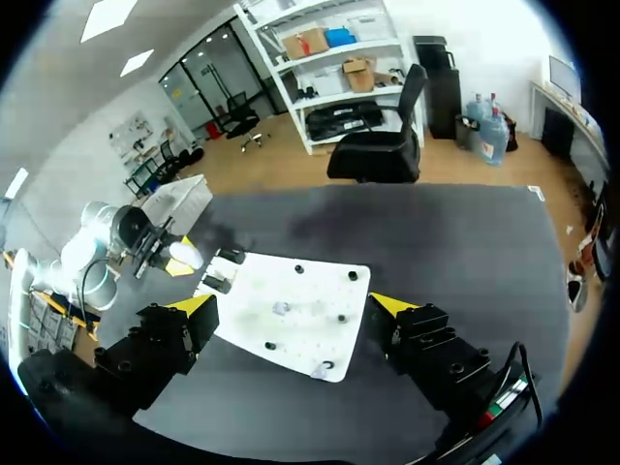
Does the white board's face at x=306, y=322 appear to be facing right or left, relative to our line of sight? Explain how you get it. Normal (right, down, forward): (-0.32, -0.61, -0.73)
Result: left
